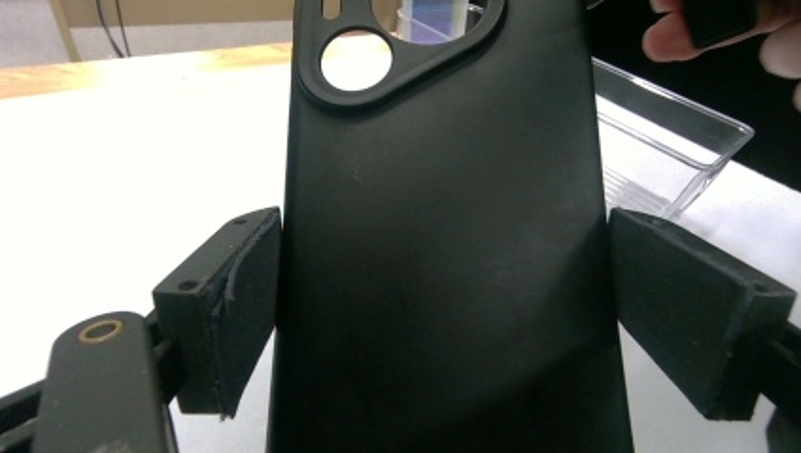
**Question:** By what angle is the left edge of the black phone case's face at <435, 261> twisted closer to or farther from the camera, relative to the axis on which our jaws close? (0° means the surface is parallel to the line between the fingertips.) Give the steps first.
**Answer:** Normal (right, down, forward): [-0.05, -0.21, -0.98]
Line between the fingertips: [1.00, 0.00, 0.00]
Result: 3 degrees farther

